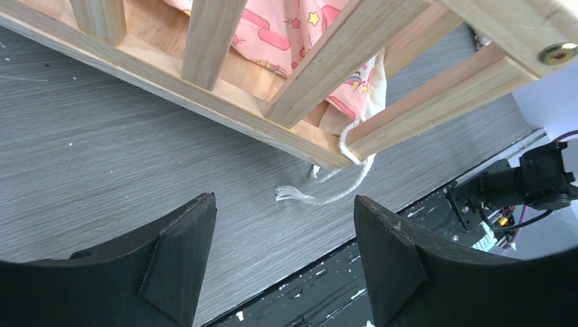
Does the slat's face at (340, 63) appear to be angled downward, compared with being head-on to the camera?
yes

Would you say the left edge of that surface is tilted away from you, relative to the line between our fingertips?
yes

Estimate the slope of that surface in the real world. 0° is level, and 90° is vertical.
89°

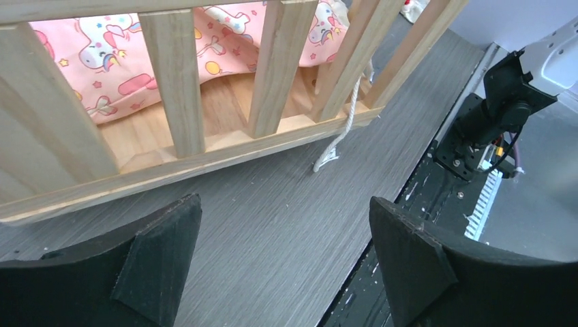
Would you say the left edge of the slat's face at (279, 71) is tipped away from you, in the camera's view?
no

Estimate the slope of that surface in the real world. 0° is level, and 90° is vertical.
87°

